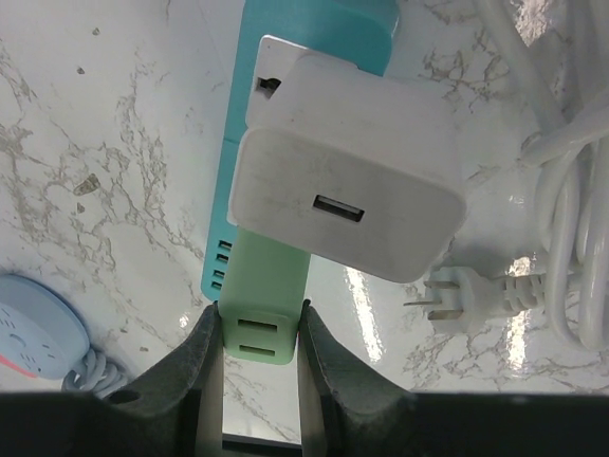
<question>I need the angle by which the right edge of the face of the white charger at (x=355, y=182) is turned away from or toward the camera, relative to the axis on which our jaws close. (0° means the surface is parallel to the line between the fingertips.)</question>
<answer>toward by 16 degrees</answer>
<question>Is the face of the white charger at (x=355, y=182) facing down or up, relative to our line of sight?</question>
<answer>down</answer>
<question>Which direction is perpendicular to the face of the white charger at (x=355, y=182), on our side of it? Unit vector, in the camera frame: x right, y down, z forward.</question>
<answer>(-0.21, 0.59, -0.78)</answer>
